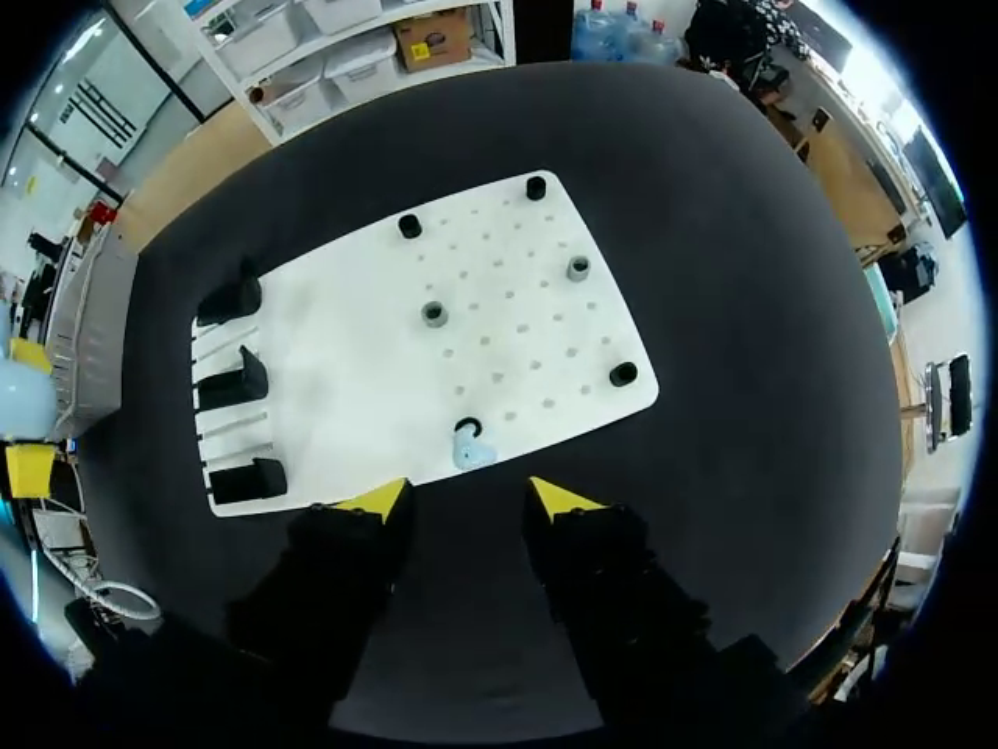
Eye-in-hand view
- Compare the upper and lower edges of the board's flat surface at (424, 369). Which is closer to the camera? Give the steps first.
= Normal (right, down, forward): (-0.03, -0.18, -0.98)
Result: lower
